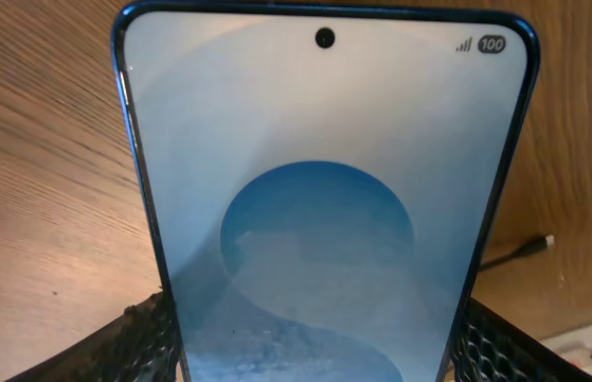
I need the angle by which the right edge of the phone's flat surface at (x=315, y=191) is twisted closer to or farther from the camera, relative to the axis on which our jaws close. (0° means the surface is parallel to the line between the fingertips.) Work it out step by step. Normal (right, down, forward): (-0.09, 0.43, -0.90)
Line between the fingertips: (1.00, 0.01, -0.08)
Result: Closer by 1°.
